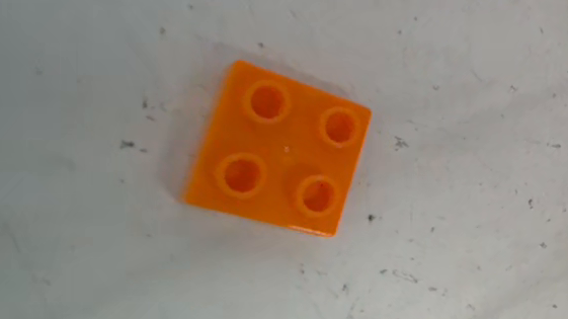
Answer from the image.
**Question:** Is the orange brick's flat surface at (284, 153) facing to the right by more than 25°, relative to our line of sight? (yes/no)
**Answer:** No

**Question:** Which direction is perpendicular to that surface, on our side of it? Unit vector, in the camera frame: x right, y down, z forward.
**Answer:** x=0.23, y=-0.06, z=-0.97

